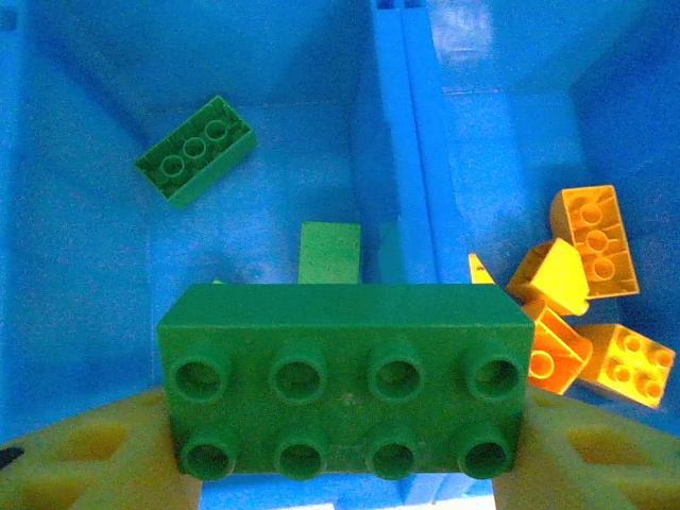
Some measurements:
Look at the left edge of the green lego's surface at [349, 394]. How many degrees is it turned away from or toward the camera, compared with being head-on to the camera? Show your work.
Normal (right, down, forward): x=0.02, y=0.33, z=-0.95
Result: 3° toward
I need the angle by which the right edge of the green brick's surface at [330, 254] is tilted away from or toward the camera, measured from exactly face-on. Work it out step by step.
Normal (right, down, forward): x=0.00, y=-0.18, z=-0.98
Result: 1° toward
